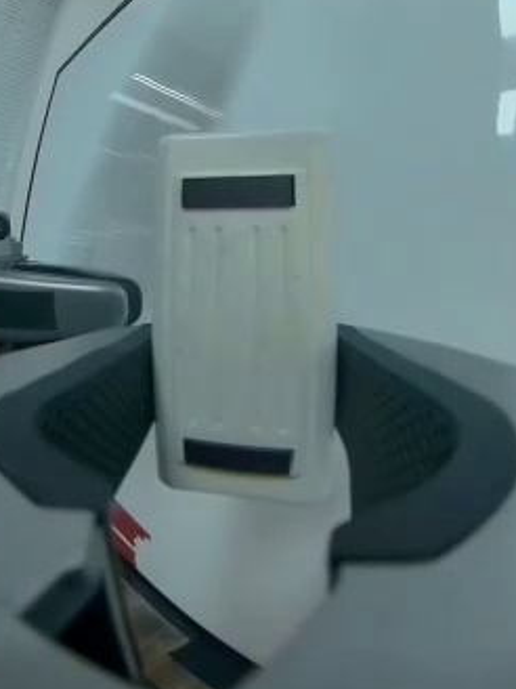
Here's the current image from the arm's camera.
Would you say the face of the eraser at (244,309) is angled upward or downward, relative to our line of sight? Down.
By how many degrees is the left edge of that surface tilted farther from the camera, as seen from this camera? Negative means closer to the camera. 4
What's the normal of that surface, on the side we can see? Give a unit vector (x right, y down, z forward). (-0.03, 0.28, -0.96)
